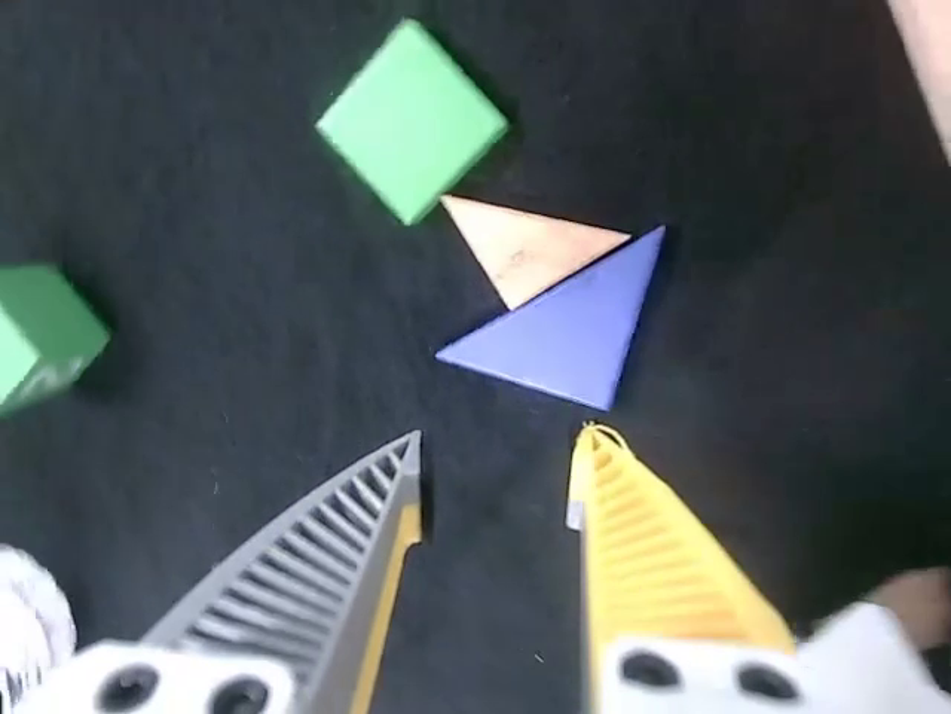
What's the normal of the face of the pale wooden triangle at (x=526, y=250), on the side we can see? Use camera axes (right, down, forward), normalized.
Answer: (-0.21, 0.24, -0.95)
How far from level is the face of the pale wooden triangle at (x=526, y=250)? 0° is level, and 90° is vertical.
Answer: 1 deg
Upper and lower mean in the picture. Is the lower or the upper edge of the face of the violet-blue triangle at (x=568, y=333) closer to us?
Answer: the upper edge
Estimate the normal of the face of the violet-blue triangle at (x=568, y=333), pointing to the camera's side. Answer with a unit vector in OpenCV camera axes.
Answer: (-0.23, 0.24, -0.94)
